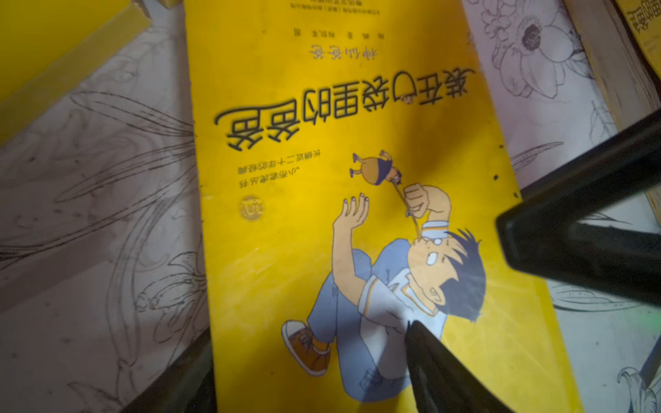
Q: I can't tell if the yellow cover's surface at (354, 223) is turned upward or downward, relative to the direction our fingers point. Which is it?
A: up
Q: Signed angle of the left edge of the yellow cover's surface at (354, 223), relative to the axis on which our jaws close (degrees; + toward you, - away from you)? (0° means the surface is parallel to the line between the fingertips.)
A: 10
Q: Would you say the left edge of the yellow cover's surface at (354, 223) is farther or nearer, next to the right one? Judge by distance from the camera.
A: nearer
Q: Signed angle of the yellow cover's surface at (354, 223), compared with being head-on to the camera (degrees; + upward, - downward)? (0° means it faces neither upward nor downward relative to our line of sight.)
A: 4
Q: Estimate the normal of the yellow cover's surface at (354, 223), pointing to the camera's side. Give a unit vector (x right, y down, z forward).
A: [0.24, -0.13, -0.96]
